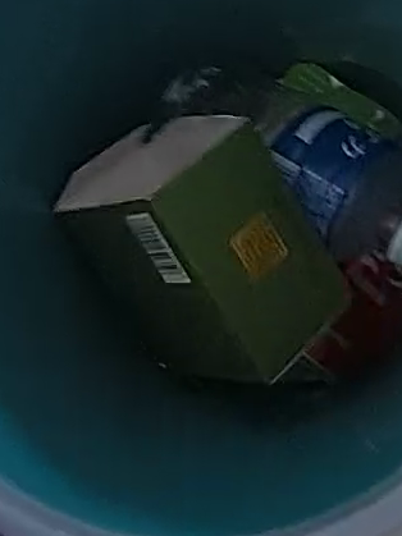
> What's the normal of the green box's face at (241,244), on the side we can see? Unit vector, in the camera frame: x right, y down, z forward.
x=0.52, y=-0.07, z=-0.85
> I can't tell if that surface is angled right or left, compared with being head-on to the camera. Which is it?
right
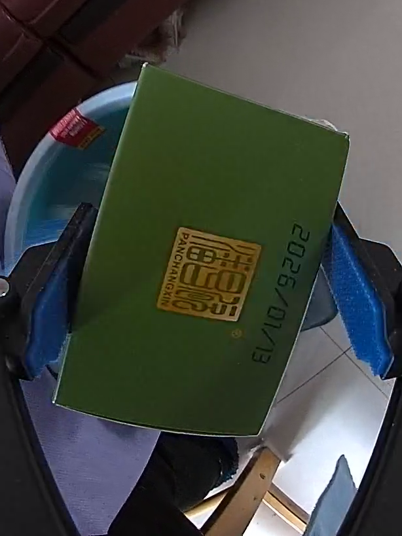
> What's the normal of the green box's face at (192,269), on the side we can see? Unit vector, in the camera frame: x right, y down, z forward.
x=0.17, y=0.17, z=-0.97
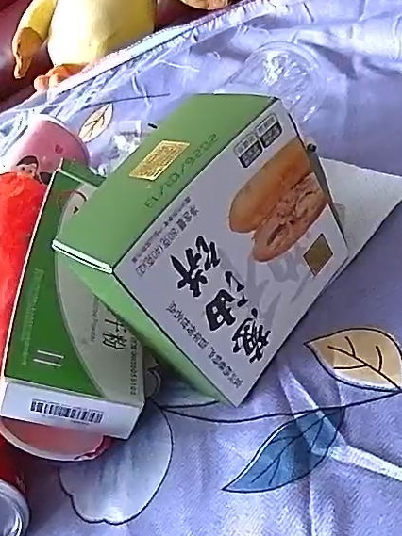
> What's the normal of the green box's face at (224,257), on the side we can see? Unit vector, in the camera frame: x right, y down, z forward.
x=0.58, y=0.19, z=-0.79
